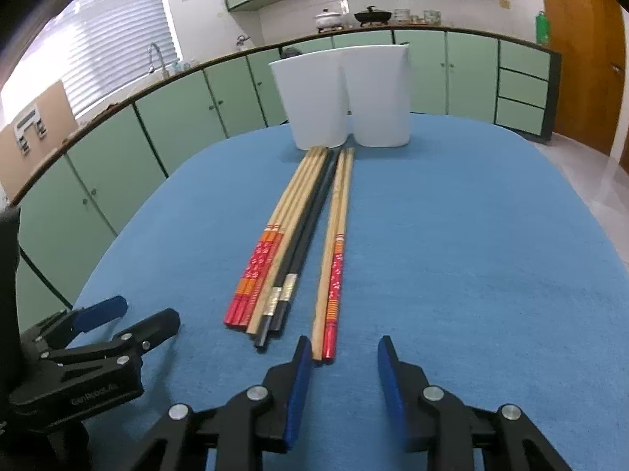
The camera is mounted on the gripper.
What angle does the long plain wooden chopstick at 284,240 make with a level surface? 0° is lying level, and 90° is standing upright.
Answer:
0 degrees
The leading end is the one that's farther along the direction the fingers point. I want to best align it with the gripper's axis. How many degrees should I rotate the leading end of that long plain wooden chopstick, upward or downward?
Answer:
turn it downward by 39 degrees
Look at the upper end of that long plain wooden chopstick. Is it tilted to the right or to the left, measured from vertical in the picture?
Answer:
to the right
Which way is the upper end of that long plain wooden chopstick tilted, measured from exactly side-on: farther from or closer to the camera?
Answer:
farther from the camera
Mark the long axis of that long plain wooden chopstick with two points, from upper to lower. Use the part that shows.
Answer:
325,149 and 250,334
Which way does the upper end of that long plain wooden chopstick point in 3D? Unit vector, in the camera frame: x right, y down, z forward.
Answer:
x=0.21, y=-0.68, z=0.70
